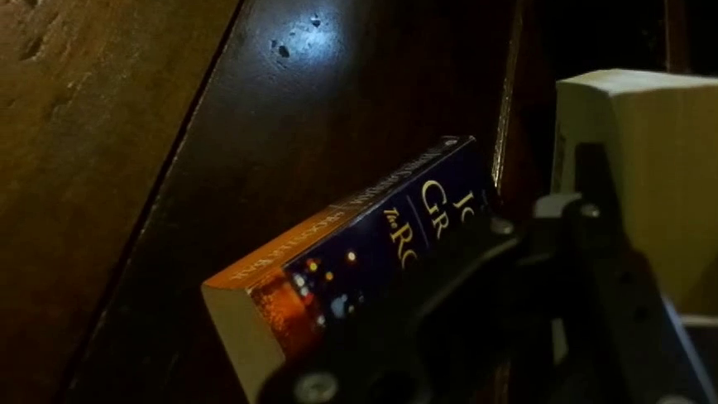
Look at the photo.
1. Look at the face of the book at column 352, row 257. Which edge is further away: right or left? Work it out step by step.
Normal (right, down, forward): [0.67, -0.22, -0.71]
Result: right
